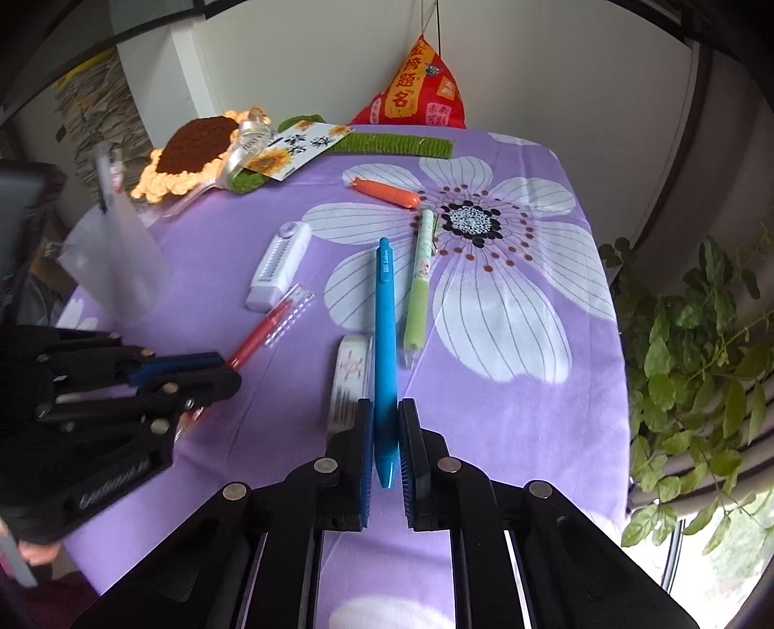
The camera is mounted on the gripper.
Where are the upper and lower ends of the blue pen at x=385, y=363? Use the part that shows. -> x=385, y=237 and x=385, y=488
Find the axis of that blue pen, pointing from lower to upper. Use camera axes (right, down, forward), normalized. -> x=0.00, y=-0.79, z=0.62
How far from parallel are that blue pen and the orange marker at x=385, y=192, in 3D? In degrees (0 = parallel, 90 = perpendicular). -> 52°.
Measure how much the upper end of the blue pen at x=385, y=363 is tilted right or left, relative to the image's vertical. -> 0°.
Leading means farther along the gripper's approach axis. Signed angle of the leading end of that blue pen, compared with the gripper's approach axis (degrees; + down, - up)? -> -40
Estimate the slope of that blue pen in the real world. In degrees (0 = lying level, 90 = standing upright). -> 3°.
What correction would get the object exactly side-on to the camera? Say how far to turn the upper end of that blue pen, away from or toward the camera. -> Turn it toward the camera by 35°.
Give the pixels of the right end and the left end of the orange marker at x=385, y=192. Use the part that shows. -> x=419, y=203 and x=351, y=182
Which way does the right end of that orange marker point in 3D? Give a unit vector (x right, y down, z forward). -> x=0.79, y=0.46, z=-0.41
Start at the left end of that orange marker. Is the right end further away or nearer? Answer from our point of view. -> Nearer.
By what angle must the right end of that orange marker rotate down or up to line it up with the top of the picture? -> Turn it up by 17°.
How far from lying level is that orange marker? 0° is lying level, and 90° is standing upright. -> 1°.
